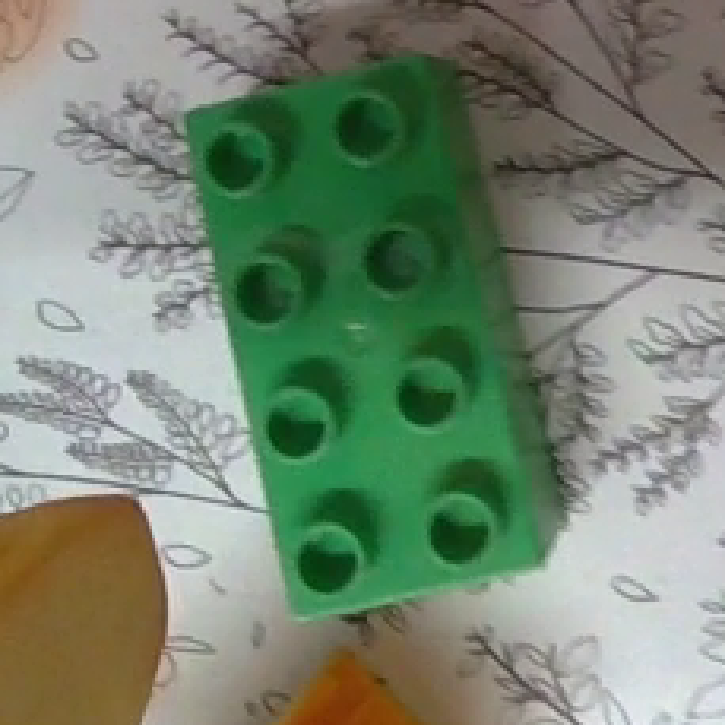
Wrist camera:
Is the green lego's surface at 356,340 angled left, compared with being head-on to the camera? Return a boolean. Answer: true
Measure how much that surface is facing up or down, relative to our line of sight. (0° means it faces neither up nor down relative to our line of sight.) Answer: down by 9°
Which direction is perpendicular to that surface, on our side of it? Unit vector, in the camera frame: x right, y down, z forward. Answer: x=-0.26, y=0.17, z=-0.95
